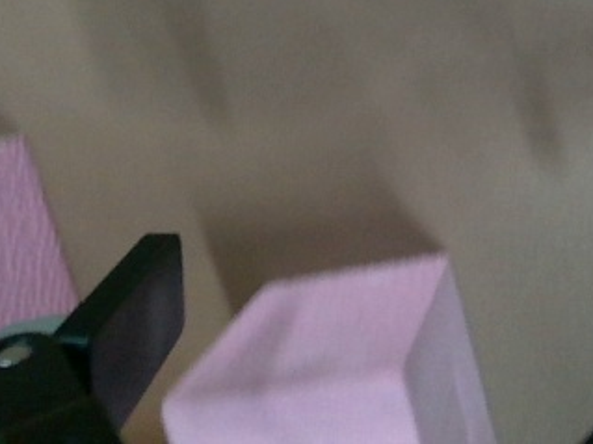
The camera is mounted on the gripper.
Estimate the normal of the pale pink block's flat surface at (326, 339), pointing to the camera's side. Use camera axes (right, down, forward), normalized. x=-0.25, y=-0.92, z=-0.29
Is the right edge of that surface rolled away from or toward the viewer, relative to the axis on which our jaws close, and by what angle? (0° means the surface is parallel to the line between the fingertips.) 12 degrees toward.
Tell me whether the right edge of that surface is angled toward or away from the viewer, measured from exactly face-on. Toward.
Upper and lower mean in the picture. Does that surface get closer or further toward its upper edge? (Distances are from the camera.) Further.
